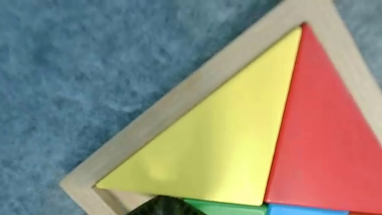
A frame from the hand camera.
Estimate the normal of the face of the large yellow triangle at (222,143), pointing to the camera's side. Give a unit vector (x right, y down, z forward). x=-0.01, y=0.17, z=-0.99
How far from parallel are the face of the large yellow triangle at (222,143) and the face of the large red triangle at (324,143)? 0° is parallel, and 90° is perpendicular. 2 degrees.
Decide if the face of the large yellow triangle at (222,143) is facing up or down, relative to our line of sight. Down.
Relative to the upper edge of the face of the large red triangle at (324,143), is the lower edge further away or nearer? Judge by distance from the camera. Further away.
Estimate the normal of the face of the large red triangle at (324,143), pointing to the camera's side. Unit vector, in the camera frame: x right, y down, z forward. x=0.02, y=0.16, z=-0.99
